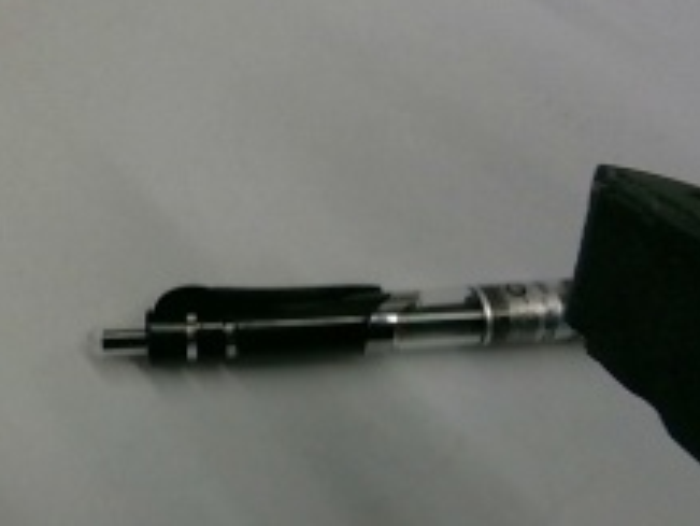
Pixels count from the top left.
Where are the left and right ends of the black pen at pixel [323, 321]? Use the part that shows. [101, 328] and [574, 313]
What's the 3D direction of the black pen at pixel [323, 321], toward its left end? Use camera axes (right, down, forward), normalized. [-0.97, 0.05, -0.26]
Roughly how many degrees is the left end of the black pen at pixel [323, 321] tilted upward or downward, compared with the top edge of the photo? Downward by 2°.
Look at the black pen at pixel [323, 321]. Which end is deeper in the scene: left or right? The right end.
